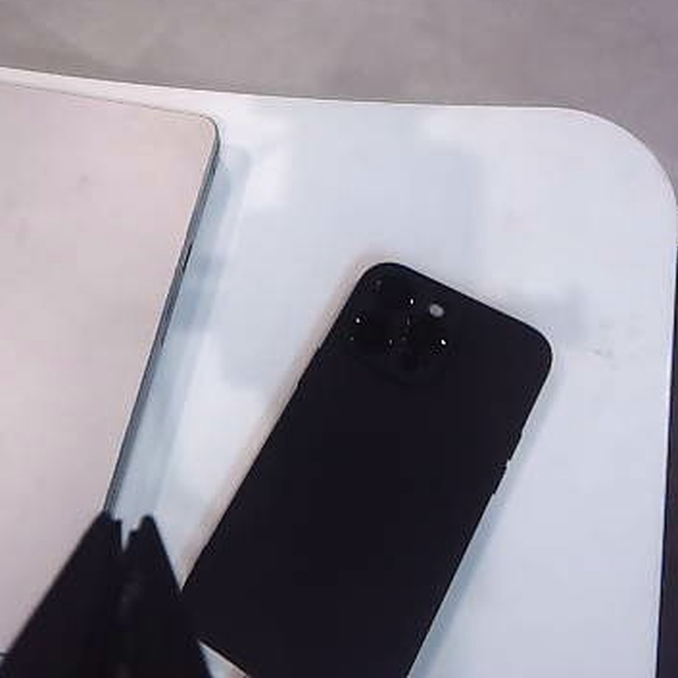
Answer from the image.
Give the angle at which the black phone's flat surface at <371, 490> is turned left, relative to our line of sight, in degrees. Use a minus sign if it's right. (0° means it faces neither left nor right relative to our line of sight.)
-2
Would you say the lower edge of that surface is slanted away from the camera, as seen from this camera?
nope
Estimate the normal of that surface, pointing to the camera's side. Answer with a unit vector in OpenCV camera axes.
[0.00, -0.34, -0.94]
